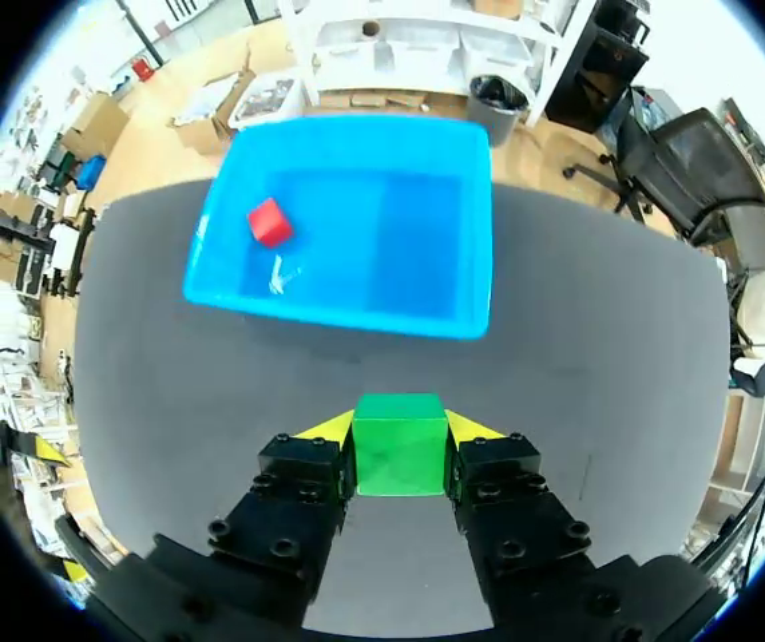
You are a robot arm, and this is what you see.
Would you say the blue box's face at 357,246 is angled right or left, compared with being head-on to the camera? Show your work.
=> Normal (right, down, forward): x=-0.10, y=-0.10, z=-0.99
Result: left
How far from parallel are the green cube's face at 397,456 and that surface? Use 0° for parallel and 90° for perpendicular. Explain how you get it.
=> Normal (right, down, forward): x=-0.07, y=-0.01, z=-1.00
Other normal: x=-0.10, y=-0.10, z=-0.99
Result: 5°
